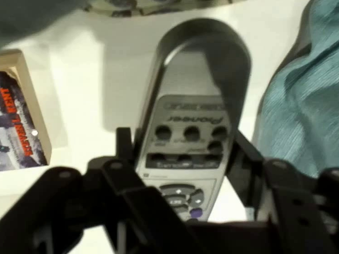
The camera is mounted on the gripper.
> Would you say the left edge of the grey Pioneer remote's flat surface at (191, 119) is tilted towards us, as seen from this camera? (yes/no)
Yes
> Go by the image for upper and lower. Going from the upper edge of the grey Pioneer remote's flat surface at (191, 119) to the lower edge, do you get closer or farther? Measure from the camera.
Farther
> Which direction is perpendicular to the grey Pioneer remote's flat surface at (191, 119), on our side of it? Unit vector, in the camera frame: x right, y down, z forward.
[0.27, 0.49, -0.83]
